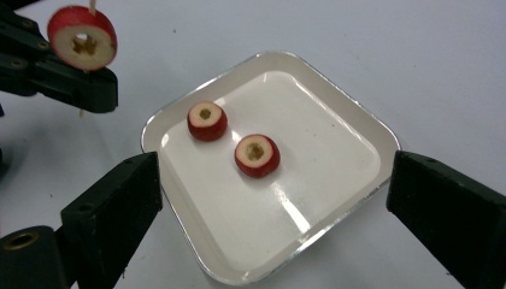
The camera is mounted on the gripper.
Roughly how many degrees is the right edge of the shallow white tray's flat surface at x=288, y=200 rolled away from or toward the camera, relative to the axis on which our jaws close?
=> toward the camera by 9°
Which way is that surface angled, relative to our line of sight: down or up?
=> up
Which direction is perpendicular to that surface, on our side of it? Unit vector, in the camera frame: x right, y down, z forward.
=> (-0.13, -0.52, -0.84)
